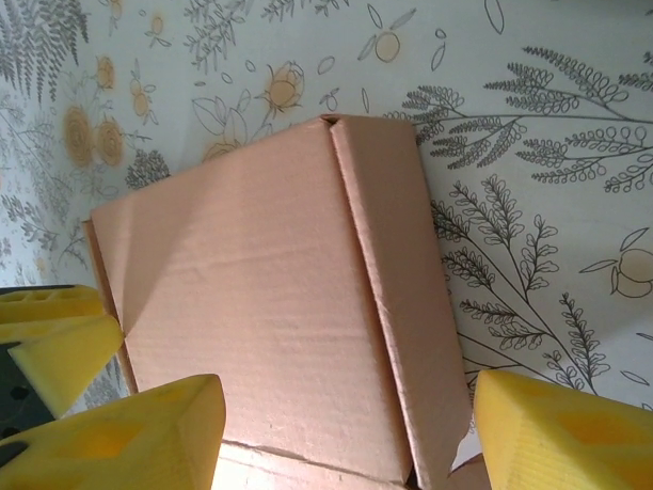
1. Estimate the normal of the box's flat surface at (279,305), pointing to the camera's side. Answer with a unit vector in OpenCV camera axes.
(-0.60, 0.20, -0.78)
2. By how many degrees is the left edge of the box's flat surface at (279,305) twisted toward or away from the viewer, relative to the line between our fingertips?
34° away from the viewer
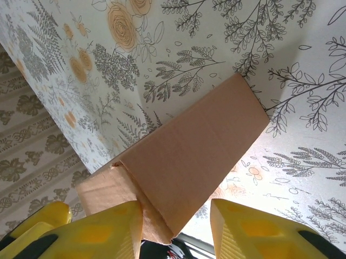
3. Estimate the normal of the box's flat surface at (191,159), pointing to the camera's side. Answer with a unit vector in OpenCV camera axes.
(0.49, -0.19, -0.85)
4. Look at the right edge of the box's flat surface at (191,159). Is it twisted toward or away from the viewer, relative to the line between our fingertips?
away from the viewer
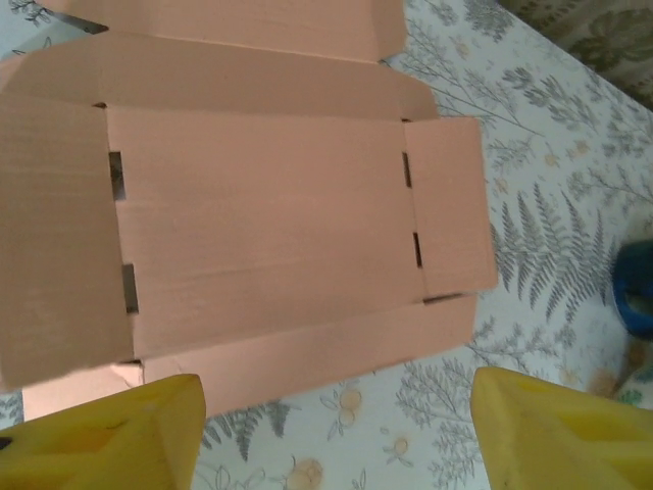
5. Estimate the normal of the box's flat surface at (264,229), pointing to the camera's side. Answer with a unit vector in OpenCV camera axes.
(0.45, -0.08, -0.89)
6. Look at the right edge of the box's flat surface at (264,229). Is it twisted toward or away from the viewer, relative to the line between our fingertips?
away from the viewer
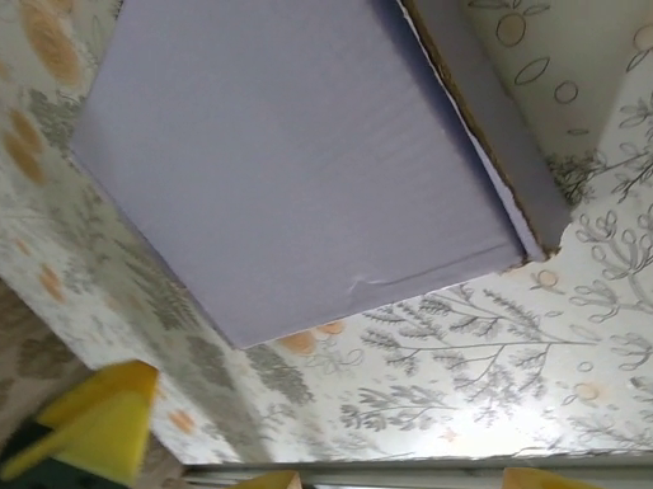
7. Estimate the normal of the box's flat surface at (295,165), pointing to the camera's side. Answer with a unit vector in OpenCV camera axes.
(-0.59, 0.52, -0.62)
